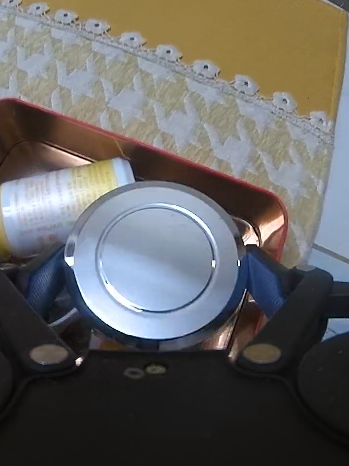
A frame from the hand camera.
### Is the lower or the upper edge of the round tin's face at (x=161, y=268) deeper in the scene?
the upper edge

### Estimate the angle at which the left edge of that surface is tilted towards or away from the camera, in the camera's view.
towards the camera by 5 degrees

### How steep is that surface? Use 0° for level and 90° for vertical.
1 degree

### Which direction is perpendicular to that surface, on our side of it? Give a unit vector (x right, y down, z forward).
(0.12, -0.25, -0.96)

